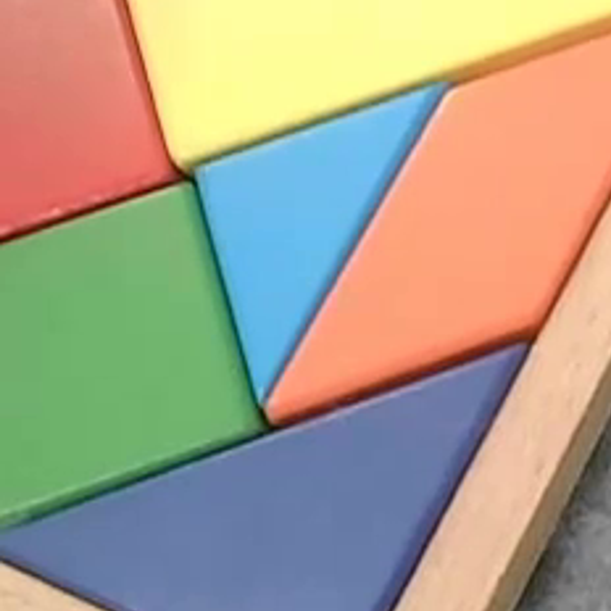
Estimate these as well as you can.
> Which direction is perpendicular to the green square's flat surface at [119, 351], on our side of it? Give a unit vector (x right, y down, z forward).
(-0.40, -0.37, -0.84)
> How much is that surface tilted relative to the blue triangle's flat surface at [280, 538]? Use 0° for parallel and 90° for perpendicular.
1°
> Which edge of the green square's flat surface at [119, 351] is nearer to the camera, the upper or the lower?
the lower edge
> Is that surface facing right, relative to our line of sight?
no
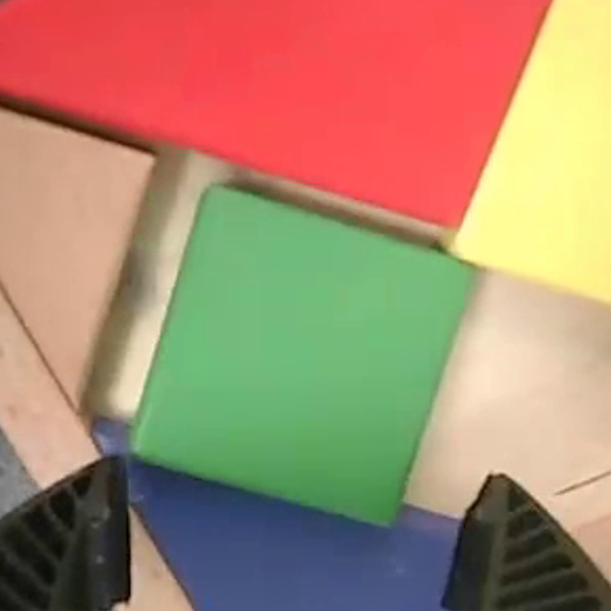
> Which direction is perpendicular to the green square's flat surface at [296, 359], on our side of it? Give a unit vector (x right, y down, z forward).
(0.11, 0.20, -0.97)
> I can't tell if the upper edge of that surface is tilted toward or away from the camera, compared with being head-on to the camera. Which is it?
toward the camera
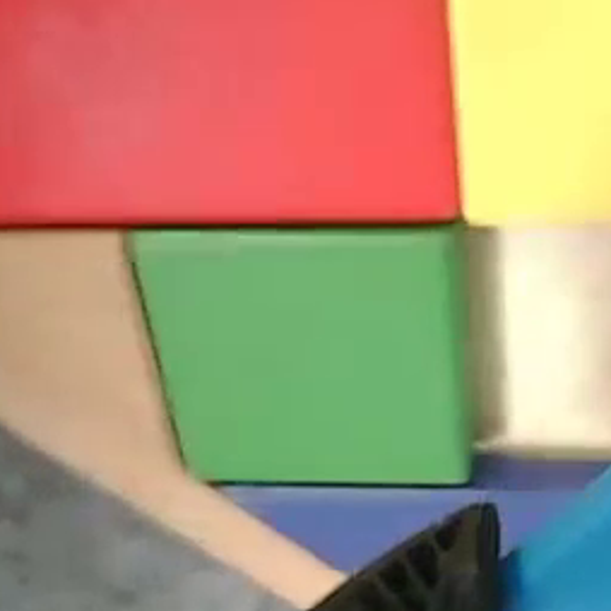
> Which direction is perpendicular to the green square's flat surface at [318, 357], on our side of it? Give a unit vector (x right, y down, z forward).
(-0.22, 0.49, -0.84)
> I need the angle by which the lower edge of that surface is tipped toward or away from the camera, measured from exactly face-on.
33° away from the camera
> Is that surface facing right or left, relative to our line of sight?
left
